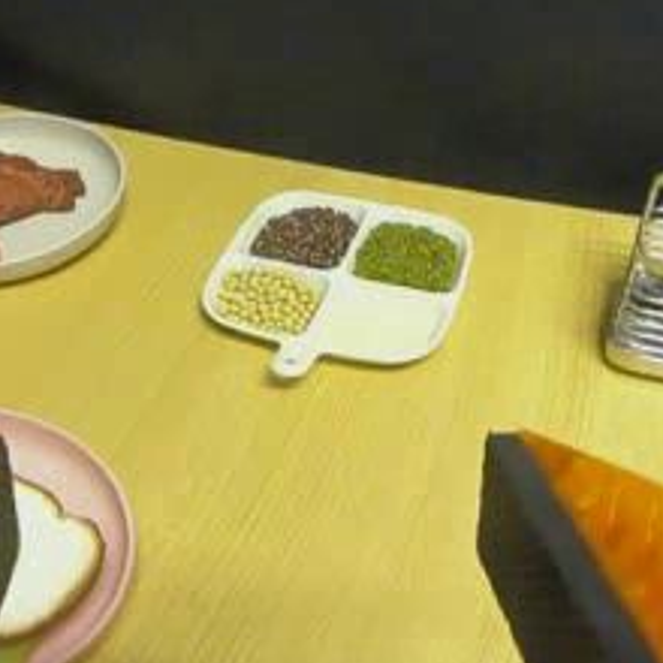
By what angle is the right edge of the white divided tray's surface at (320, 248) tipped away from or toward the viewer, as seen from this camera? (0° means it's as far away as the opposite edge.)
toward the viewer by 1°
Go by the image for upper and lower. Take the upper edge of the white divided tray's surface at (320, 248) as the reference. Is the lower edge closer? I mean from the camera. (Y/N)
Y
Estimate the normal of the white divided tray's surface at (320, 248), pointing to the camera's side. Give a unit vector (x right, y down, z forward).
x=0.00, y=-0.67, z=-0.74
